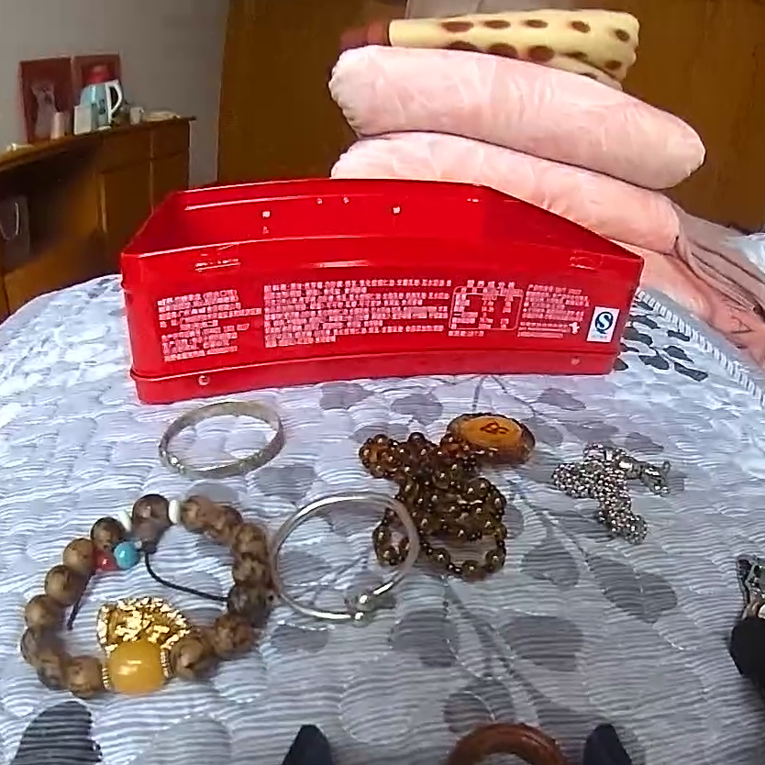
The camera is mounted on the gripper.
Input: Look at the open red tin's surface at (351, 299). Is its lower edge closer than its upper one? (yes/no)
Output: No
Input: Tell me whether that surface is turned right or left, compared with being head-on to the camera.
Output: Right
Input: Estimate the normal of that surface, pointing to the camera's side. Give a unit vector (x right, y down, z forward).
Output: [0.24, 0.45, -0.86]
